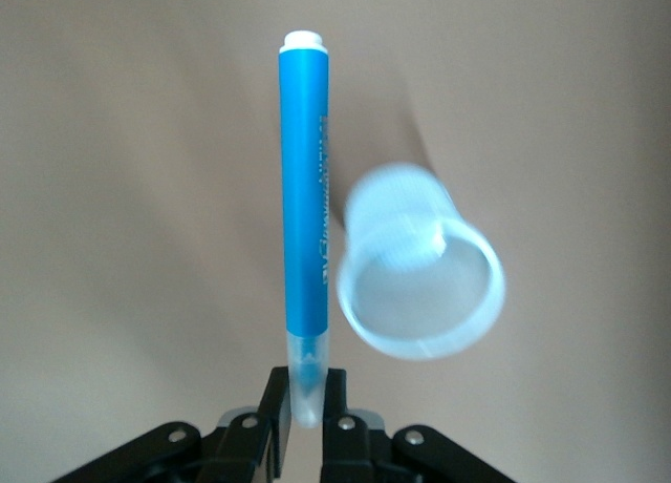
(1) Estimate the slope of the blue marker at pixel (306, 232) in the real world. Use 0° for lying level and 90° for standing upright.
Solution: 10°
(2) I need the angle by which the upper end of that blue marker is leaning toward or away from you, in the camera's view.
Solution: 21° toward me
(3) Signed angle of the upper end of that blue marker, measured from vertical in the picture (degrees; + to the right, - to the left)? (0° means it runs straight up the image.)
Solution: -1
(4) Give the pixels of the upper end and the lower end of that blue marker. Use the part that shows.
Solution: (302, 31) and (311, 426)
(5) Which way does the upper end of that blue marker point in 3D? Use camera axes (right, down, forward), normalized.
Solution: (0.00, -0.95, -0.31)
